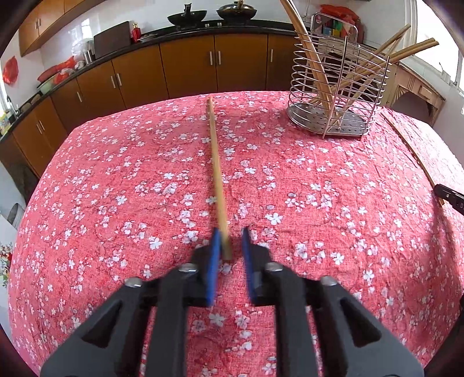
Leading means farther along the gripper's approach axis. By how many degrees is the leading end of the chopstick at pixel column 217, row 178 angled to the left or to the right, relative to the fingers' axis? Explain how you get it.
Ends: upper column 210, row 95; lower column 227, row 260
Axis, lower to upper (right, down, forward): [-0.13, -0.78, 0.62]
Fingers: [-0.01, -0.26, 0.96]
Result: 9 degrees to the left.
